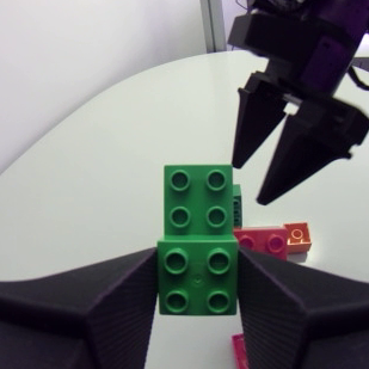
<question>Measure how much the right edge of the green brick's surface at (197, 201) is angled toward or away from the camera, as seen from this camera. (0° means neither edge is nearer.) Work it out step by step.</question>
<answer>Normal (right, down, forward): (-0.07, -0.14, -0.99)
Result: Toward the camera by 2°.</answer>
